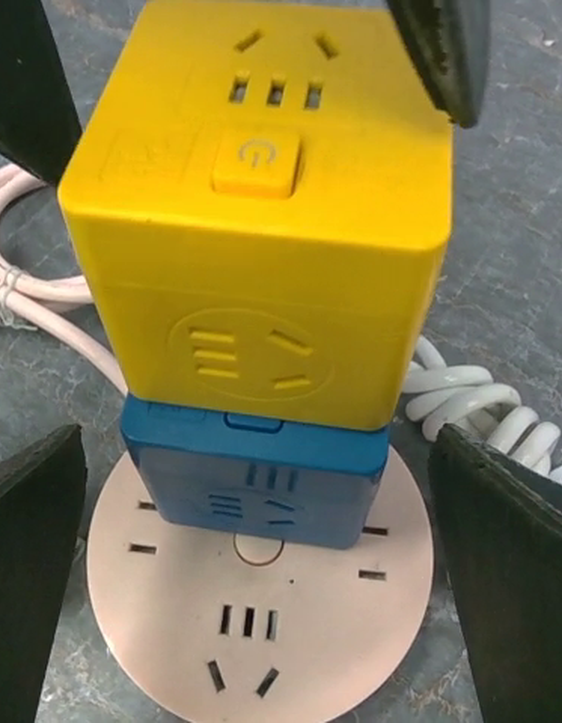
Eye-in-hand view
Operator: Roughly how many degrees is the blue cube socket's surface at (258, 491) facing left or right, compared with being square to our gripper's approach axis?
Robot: Left by 9 degrees.
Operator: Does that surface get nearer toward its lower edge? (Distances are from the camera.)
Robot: Nope.
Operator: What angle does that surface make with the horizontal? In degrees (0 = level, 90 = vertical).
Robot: 88 degrees.
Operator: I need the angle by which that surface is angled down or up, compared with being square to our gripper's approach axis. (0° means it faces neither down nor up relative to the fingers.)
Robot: Down by 8 degrees.
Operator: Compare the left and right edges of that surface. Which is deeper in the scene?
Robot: The left edge.
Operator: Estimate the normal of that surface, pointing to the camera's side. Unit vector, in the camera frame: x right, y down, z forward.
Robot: x=-0.14, y=0.84, z=-0.52
